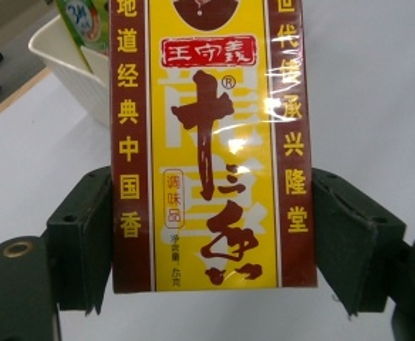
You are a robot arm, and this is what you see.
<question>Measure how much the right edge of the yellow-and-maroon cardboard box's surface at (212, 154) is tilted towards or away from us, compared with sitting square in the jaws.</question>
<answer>towards by 1°</answer>
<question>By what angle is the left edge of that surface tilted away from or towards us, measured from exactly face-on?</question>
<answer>towards by 6°</answer>
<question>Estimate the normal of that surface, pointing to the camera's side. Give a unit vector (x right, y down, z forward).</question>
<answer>[0.09, -0.04, -1.00]</answer>
